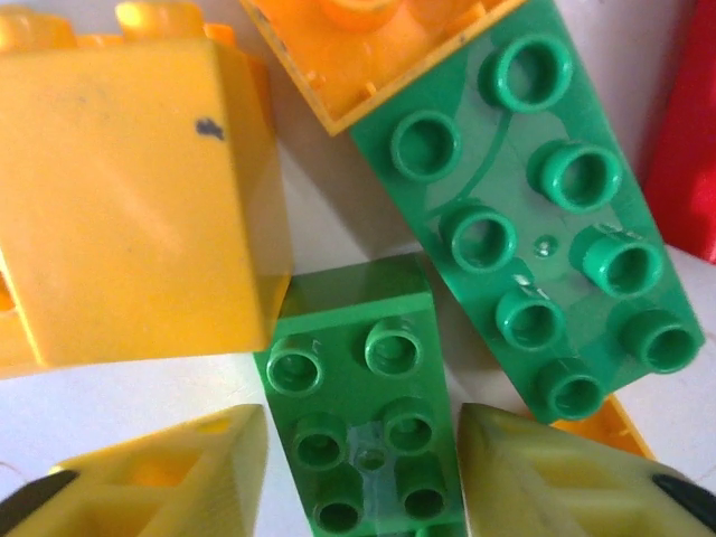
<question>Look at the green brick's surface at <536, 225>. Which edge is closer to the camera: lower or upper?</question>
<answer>Upper.</answer>
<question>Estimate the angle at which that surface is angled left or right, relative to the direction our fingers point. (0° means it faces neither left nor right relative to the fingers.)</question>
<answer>0 degrees.</answer>
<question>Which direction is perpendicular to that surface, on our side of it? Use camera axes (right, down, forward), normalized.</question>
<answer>x=-0.01, y=0.37, z=-0.93</answer>
